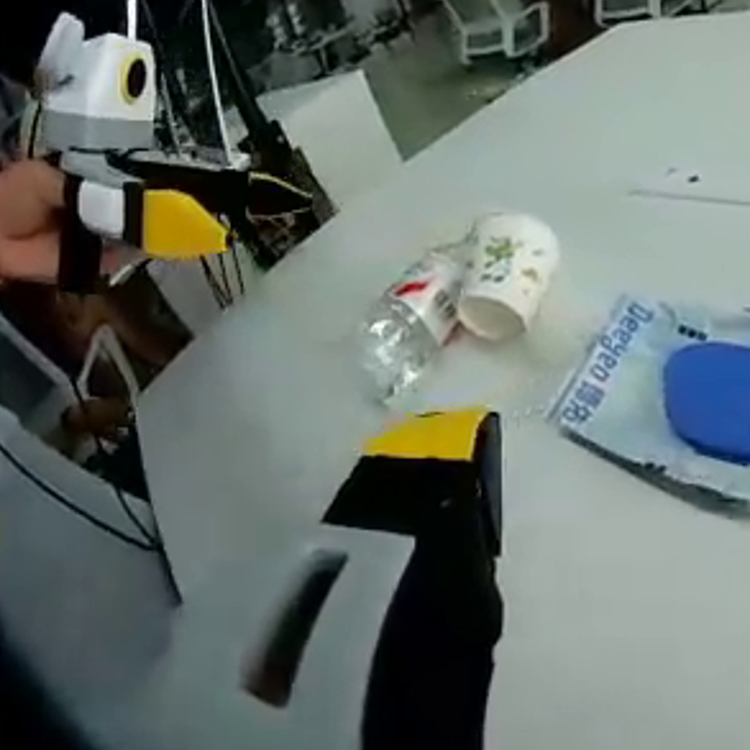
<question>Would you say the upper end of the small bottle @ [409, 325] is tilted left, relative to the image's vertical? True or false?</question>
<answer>False</answer>
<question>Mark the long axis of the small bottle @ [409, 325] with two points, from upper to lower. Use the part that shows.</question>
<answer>[450, 254] and [372, 396]</answer>
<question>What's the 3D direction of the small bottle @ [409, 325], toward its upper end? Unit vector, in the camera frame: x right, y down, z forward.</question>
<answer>(0.50, -0.87, 0.01)</answer>
